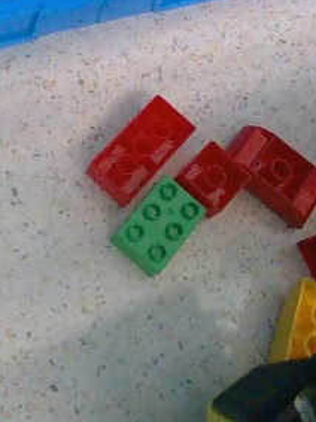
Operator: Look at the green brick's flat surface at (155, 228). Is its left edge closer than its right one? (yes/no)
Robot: yes
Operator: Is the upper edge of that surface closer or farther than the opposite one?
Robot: farther
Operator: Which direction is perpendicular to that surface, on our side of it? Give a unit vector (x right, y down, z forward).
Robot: [0.26, -0.20, -0.94]
